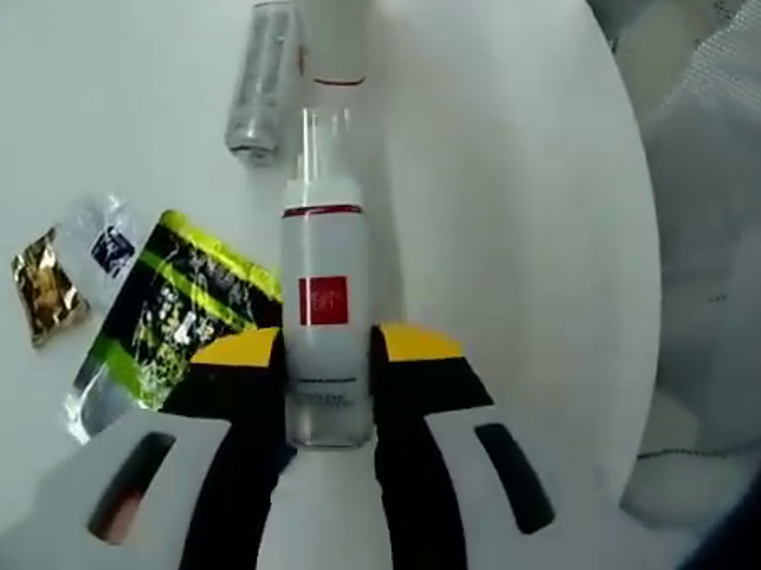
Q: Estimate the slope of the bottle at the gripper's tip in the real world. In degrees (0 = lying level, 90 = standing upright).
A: 5 deg
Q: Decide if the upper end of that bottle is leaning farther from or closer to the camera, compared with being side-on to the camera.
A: Farther
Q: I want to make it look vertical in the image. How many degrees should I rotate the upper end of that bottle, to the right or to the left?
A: Turn it right by 2 deg
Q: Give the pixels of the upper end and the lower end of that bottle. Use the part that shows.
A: [319, 108] and [329, 447]
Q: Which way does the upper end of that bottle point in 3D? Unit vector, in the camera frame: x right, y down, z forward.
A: x=-0.07, y=-0.99, z=0.10
